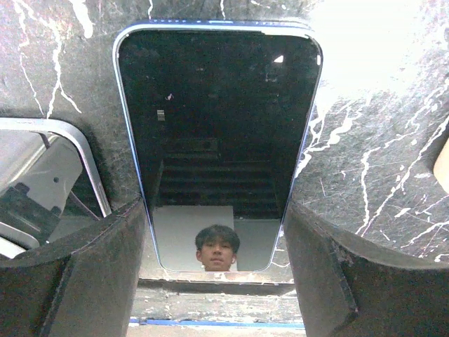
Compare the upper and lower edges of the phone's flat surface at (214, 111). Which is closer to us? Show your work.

Normal (right, down, forward): [0.02, 0.64, -0.77]
Result: the upper edge

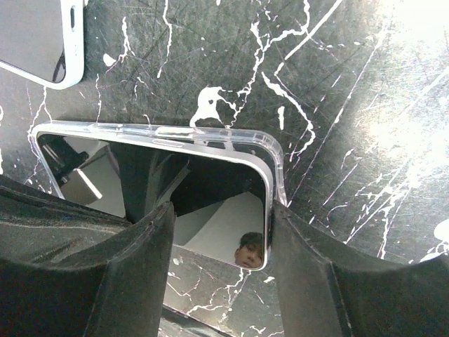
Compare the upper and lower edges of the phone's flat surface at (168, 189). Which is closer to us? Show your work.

Normal (right, down, forward): [-0.36, 0.52, -0.78]
Result: the upper edge

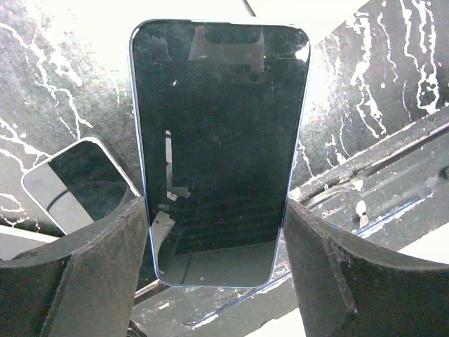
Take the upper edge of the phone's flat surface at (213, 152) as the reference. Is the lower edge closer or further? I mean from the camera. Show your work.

Normal (right, down, forward): [0.00, 0.48, -0.88]
Result: further

